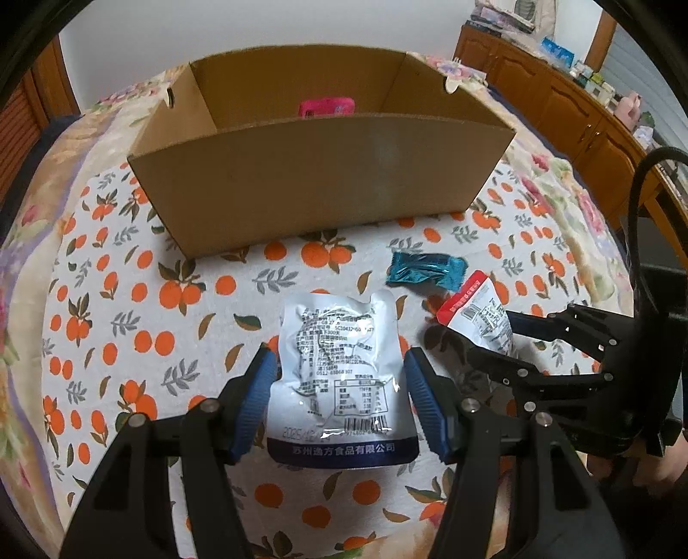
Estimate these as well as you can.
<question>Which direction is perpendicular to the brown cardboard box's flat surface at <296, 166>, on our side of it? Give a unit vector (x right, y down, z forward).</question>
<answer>x=0.29, y=0.88, z=-0.37</answer>
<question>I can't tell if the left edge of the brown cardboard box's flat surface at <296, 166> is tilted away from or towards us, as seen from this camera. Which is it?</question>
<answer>Towards.</answer>
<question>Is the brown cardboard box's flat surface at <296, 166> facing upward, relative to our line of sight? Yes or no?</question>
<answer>No.</answer>
